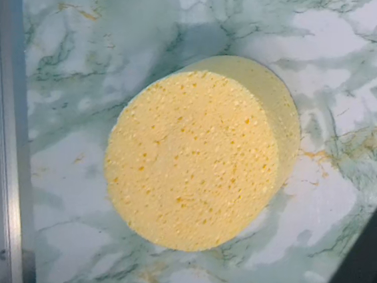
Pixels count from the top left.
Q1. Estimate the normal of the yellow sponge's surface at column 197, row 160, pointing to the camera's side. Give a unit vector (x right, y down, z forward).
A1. (-0.46, 0.34, -0.82)

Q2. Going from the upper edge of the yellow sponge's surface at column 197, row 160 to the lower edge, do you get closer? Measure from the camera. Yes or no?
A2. No.

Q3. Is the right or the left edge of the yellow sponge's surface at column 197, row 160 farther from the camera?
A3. Left.

